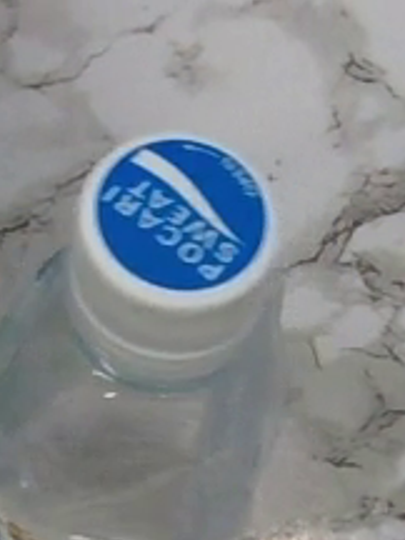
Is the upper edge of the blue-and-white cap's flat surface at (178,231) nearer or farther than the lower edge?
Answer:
Farther.
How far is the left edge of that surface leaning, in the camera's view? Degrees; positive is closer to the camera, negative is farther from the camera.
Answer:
4
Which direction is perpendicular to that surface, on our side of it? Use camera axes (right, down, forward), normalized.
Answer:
x=0.08, y=-0.48, z=-0.87
